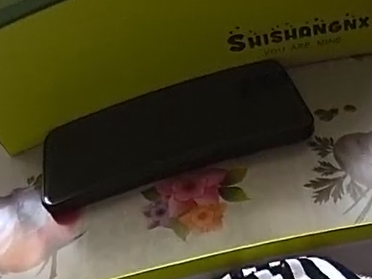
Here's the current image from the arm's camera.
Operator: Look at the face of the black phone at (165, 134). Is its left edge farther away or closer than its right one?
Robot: Farther away.
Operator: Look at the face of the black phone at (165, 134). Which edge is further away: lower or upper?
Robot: Upper.
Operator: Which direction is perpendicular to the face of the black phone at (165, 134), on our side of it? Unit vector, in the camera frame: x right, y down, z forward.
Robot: [-0.26, -0.69, -0.67]
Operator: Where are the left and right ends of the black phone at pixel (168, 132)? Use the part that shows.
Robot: (35, 182) and (305, 95)
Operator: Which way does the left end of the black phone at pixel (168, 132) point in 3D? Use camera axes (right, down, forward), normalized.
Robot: [-0.95, 0.31, 0.04]
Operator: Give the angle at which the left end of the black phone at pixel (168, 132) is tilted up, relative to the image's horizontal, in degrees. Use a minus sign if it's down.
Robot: -18
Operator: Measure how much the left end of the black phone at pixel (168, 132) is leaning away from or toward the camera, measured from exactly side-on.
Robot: Away by 4°.
